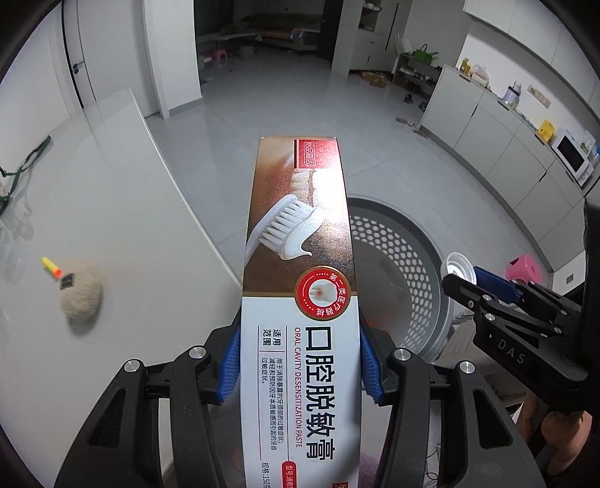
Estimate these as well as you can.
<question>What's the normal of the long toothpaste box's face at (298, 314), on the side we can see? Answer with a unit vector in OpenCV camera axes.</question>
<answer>[0.01, -0.42, -0.91]</answer>
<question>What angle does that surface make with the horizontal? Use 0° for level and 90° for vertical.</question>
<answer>9 deg</answer>
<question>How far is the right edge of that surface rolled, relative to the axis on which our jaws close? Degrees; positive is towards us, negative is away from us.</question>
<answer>0</answer>
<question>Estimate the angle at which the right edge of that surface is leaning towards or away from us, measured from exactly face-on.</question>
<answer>0 deg</answer>
